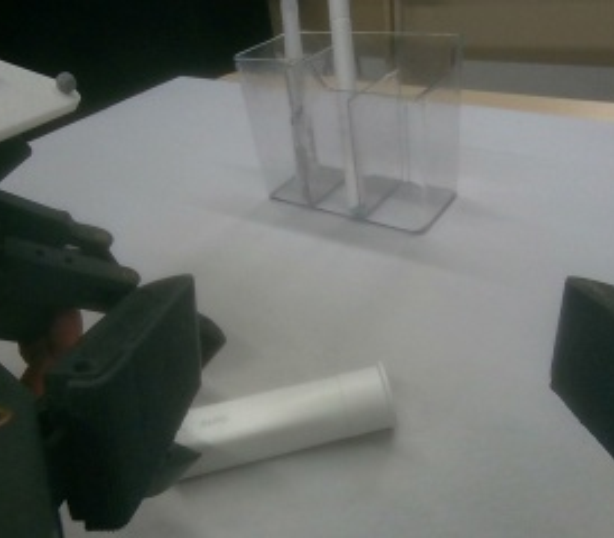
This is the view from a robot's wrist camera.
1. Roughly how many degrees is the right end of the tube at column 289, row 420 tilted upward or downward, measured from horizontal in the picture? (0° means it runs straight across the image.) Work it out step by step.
Ends: right column 393, row 396; left column 178, row 444
Result: Up by 13 degrees.
